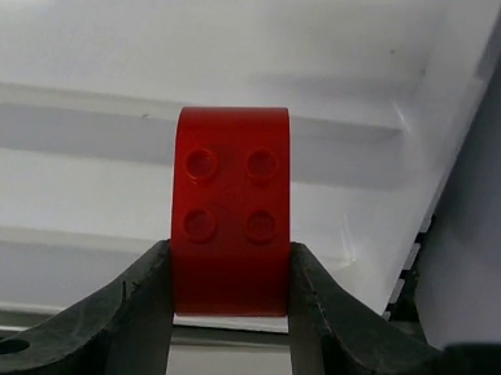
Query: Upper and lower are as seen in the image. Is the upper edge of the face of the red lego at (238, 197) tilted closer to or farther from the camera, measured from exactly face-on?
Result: Farther from the camera.
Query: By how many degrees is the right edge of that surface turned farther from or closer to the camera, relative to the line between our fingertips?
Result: Farther from the camera by 1°.
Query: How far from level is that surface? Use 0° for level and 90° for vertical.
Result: 50°.
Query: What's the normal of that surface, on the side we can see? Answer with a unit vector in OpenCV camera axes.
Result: (0.01, -0.25, -0.97)
